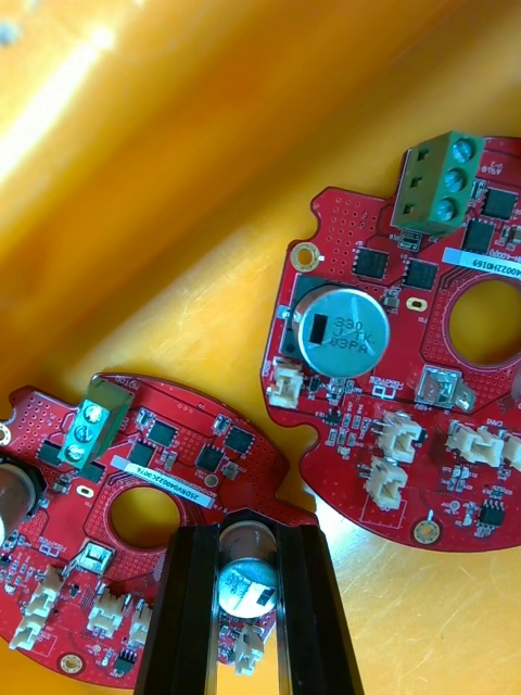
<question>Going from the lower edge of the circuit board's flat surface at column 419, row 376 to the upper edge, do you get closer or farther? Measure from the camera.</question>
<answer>Closer.</answer>
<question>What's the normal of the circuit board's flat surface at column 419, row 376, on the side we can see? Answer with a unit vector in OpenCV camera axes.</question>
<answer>(-0.03, 0.19, -0.98)</answer>
